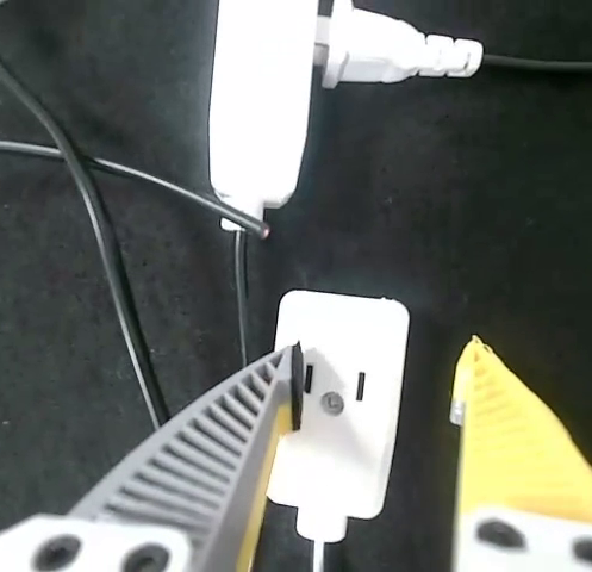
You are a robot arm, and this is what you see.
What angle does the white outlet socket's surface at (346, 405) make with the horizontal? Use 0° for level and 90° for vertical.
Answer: 4 deg
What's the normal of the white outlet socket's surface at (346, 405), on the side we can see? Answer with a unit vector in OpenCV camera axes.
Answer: (-0.18, -0.04, -0.98)
